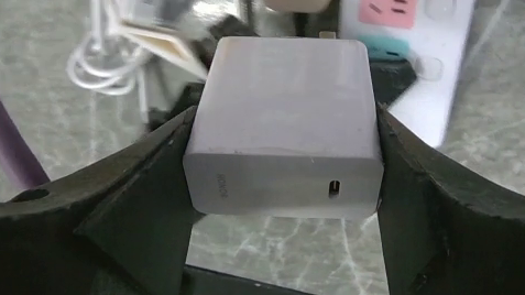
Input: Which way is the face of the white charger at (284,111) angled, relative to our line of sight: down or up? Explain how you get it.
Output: Normal (right, down, forward): (-0.08, -0.67, -0.74)
Result: Up.
